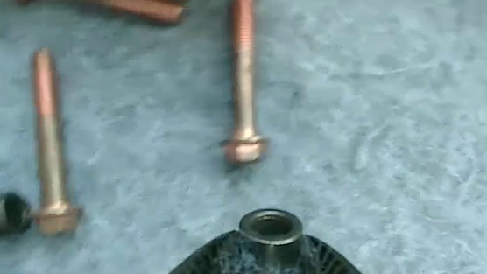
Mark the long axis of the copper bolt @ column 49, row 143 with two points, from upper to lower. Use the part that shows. column 42, row 49 and column 57, row 234
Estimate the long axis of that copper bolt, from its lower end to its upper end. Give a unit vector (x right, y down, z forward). [-0.11, -0.98, 0.17]
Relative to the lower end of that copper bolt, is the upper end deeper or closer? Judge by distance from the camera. deeper
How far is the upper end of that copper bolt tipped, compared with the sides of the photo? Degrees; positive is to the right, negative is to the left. -4
